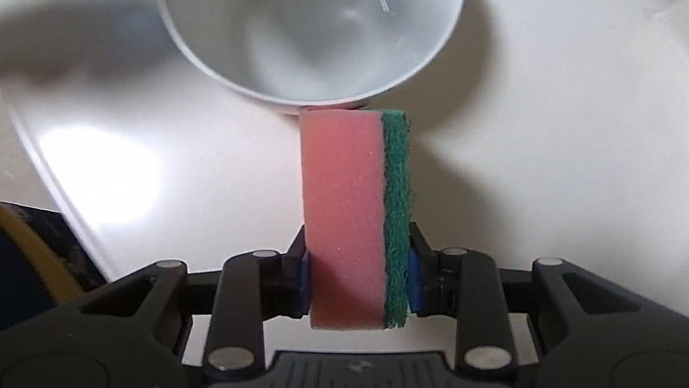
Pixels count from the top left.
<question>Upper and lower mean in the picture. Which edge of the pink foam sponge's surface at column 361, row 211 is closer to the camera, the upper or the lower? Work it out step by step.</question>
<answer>Normal (right, down, forward): (-0.02, 0.11, -0.99)
Result: the upper edge</answer>
